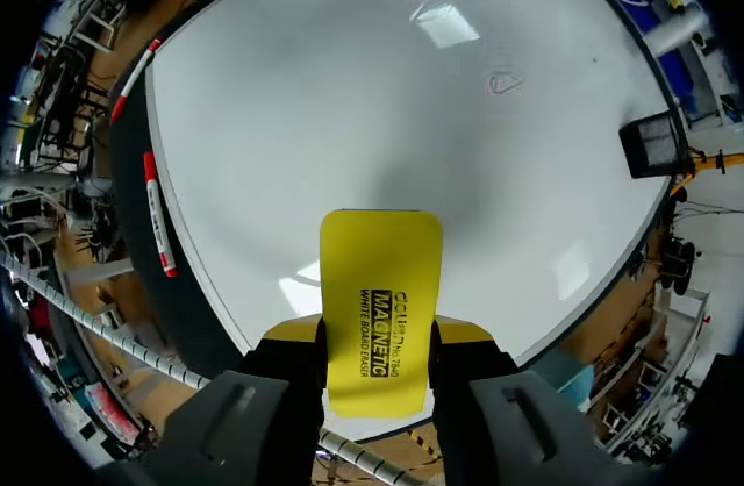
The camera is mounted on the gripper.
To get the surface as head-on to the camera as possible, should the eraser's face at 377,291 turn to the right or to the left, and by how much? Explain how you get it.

Normal (right, down, forward): [0.01, 0.03, -1.00]
Result: turn it 2° left

